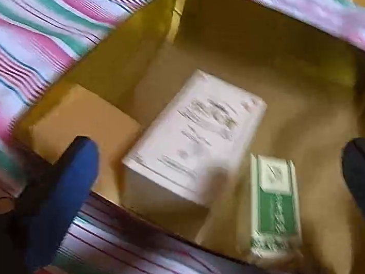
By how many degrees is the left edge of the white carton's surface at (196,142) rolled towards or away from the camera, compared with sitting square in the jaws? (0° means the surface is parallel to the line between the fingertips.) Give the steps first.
Normal (right, down, forward): [0.19, -0.61, -0.77]
Line between the fingertips: [1.00, 0.02, -0.10]
Result: towards by 15 deg
